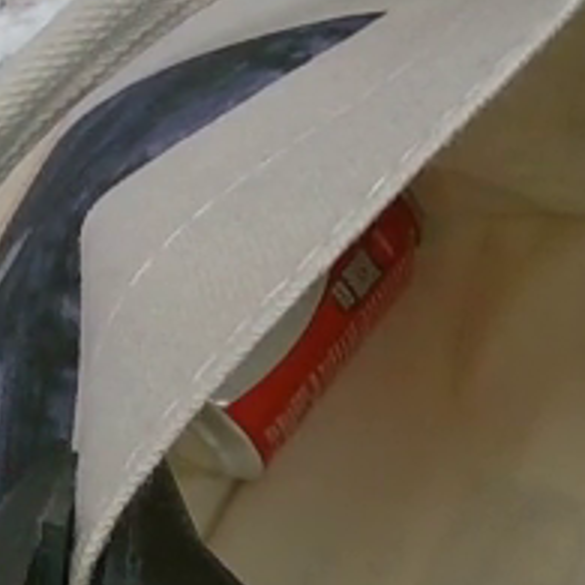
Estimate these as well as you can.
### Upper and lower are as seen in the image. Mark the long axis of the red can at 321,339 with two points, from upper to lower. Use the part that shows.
427,210 and 216,466

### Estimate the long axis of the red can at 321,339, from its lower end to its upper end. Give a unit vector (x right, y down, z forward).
(0.60, -0.71, 0.38)

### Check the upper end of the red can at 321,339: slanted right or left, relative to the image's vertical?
Right.

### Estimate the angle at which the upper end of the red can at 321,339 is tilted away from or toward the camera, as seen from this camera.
Away from the camera by 22°.

